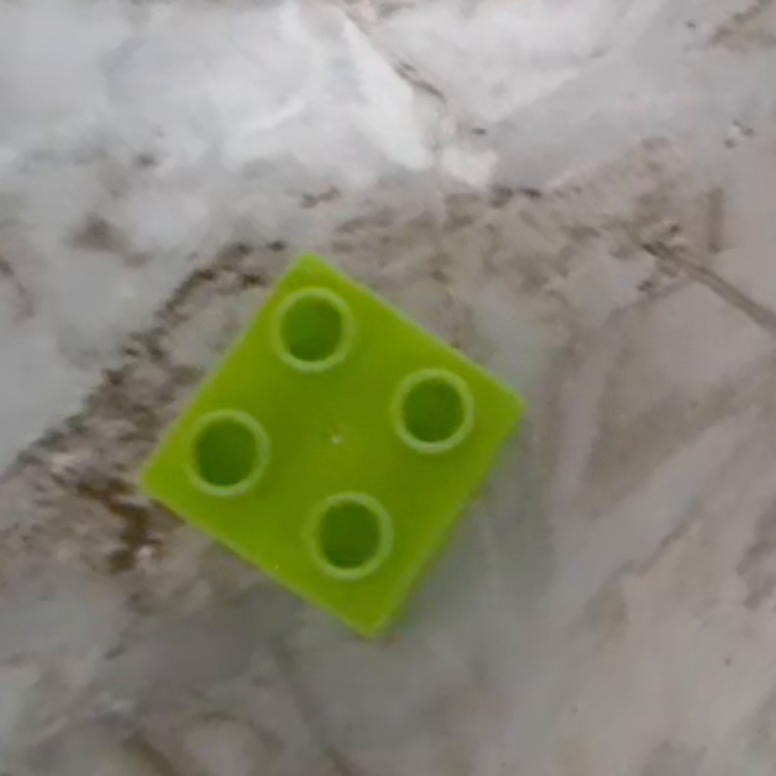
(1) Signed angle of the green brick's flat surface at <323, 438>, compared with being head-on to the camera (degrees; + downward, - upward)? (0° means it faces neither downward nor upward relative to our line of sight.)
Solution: -9
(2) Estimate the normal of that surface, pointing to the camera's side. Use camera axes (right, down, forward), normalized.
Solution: (-0.07, -0.18, -0.98)
